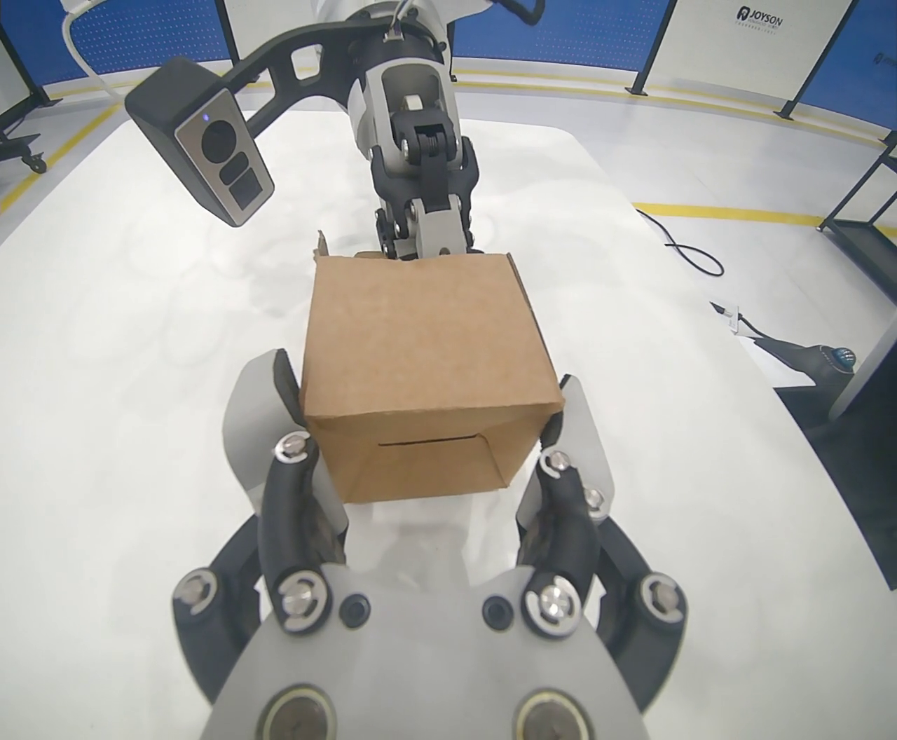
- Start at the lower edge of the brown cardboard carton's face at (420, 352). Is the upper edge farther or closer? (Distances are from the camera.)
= Farther
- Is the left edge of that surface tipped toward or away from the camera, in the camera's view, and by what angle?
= 2 degrees toward
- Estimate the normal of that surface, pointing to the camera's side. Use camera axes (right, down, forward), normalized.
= x=0.09, y=-0.56, z=-0.82
